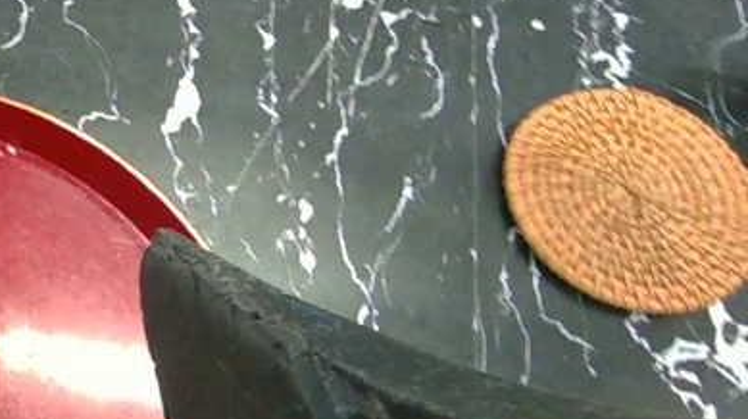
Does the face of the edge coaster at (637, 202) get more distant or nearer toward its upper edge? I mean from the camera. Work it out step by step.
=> Normal (right, down, forward): x=0.41, y=-0.29, z=-0.87
Result: more distant
